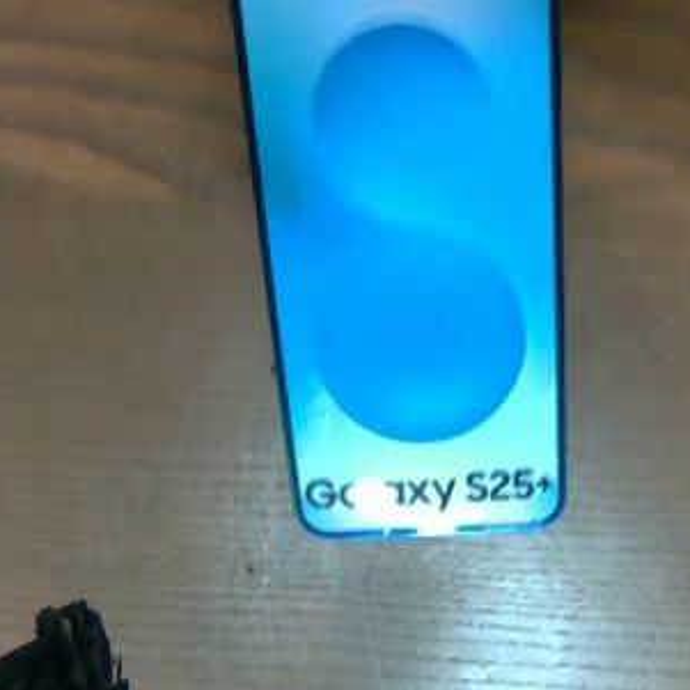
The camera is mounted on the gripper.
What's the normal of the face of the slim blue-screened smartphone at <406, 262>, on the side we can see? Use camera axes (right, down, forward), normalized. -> x=-0.14, y=0.20, z=-0.97
